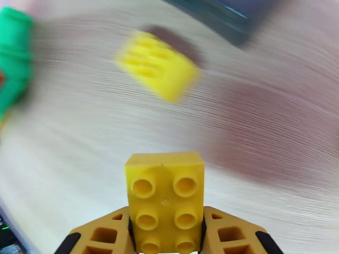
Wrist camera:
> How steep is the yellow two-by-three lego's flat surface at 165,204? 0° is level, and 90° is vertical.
20°
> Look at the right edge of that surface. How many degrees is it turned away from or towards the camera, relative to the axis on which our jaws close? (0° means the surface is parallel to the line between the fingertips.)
0°
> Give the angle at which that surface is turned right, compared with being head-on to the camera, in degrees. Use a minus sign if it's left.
0
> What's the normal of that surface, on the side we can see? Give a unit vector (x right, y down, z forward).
[0.02, 0.03, -1.00]
